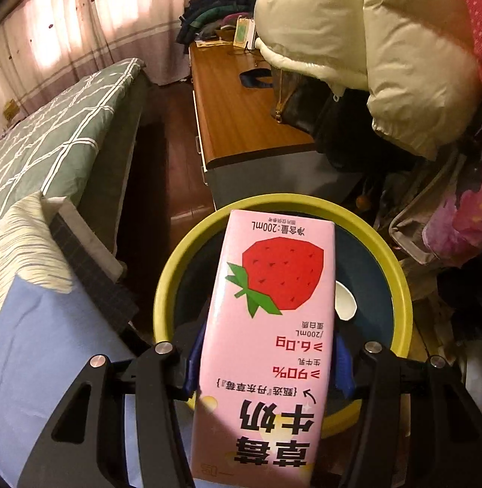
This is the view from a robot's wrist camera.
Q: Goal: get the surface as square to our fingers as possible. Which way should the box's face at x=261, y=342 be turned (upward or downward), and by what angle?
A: Turn it downward by 41 deg.
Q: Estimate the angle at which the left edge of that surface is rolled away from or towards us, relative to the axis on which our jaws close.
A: 0 deg.
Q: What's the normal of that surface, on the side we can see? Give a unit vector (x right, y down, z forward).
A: (-0.08, -0.44, -0.89)
